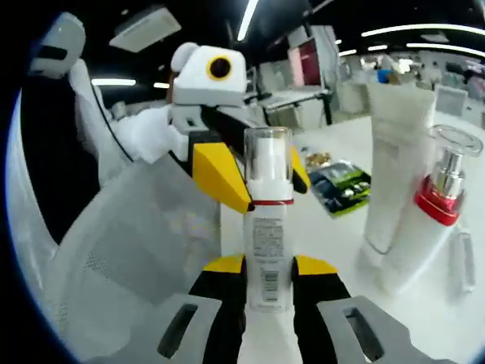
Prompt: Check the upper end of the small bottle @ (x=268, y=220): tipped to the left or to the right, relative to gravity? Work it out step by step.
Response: Ends: upper (x=269, y=127); lower (x=267, y=311)
Axis, lower to upper (right, down, forward): (0.01, -1.00, -0.02)
Up: (-0.30, -0.83, -0.47)
Result: right

